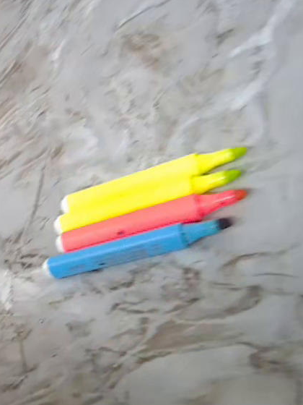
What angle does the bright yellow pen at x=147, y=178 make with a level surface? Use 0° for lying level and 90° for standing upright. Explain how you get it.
Ends: right x=245, y=148; left x=60, y=204
Axis, left to right (right, down, forward): [0.93, -0.22, -0.31]
Up: [-0.41, -0.55, -0.73]
Result: 2°.
